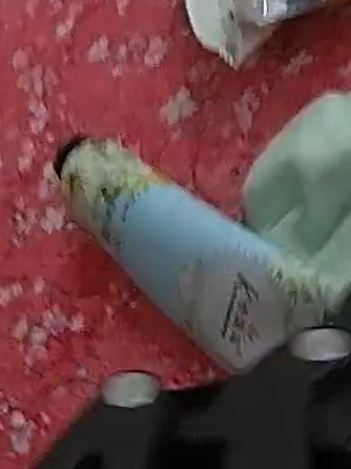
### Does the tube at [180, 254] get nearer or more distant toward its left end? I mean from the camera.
More distant.

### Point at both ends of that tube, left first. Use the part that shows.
[66, 146] and [305, 351]

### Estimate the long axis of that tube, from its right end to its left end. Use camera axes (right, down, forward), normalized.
[-0.60, -0.48, 0.64]

